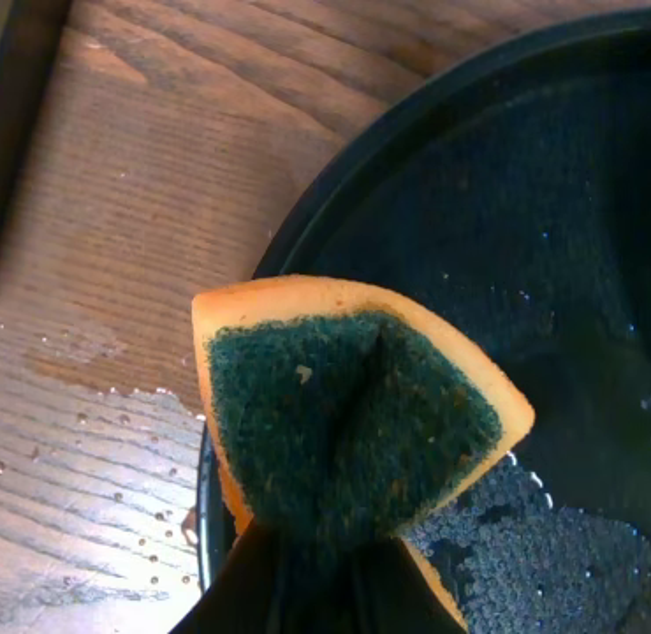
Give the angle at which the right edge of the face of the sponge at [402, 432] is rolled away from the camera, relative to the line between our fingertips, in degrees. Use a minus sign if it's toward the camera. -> 0
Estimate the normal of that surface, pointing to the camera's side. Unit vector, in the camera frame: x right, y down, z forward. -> (0.01, -0.17, -0.98)
